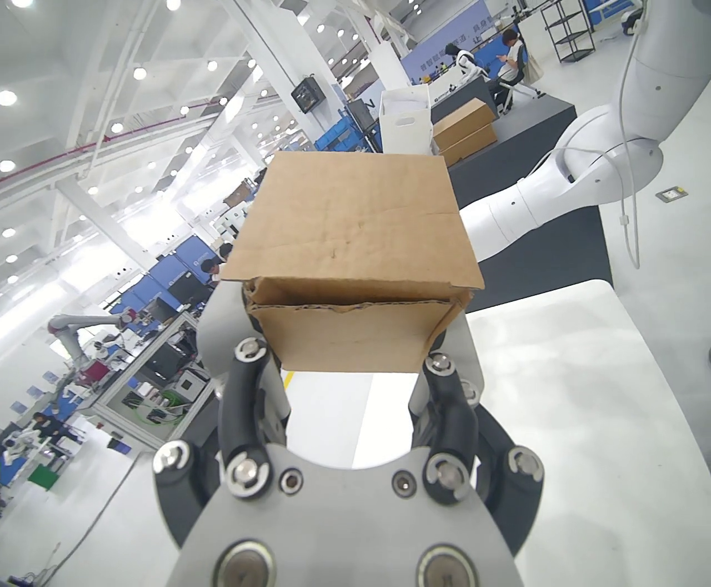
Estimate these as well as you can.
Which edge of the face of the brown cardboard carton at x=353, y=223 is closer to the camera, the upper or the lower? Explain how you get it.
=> Normal (right, down, forward): x=-0.01, y=-0.56, z=-0.83
Result: lower
